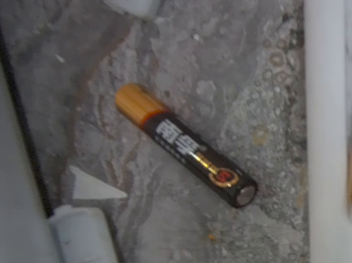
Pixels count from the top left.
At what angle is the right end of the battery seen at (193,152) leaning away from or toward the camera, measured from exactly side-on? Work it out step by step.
Ends: right (251,201); left (118,90)
Axis, left to right (right, down, forward): (0.59, 0.51, -0.63)
Result: toward the camera by 37°
